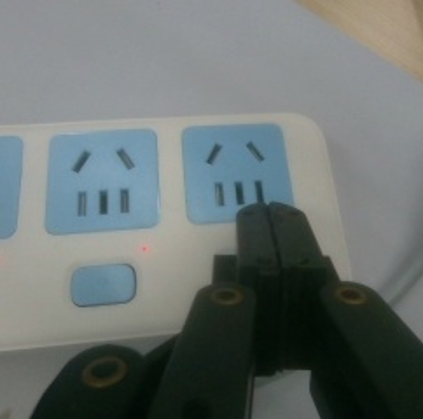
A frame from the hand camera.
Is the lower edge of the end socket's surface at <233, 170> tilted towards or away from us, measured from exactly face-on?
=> Towards
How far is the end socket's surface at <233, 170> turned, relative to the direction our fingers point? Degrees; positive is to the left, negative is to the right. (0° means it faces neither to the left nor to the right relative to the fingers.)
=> -7
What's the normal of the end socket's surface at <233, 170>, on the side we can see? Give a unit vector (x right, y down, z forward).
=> [0.05, -0.32, -0.95]
